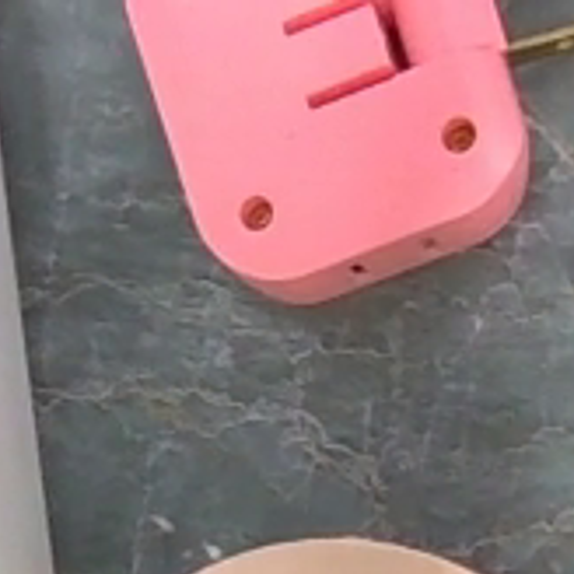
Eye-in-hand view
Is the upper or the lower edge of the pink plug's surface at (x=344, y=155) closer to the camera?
Lower.
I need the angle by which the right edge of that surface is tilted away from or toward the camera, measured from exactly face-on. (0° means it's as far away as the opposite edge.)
Toward by 14°.
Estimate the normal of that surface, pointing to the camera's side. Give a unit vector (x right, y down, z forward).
[-0.26, -0.25, -0.93]
